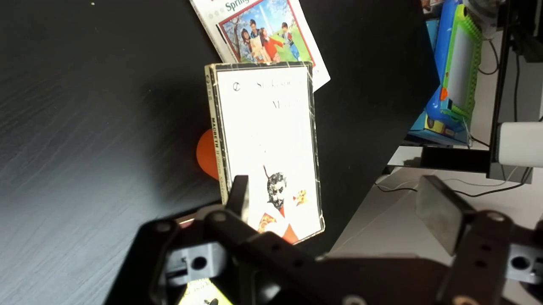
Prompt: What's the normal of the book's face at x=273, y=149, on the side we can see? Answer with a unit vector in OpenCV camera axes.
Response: [0.60, 0.09, -0.80]

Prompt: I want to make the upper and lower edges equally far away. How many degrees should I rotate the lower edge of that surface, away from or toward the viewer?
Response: Turn it 6° toward the viewer.

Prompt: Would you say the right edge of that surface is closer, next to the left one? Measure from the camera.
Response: No.

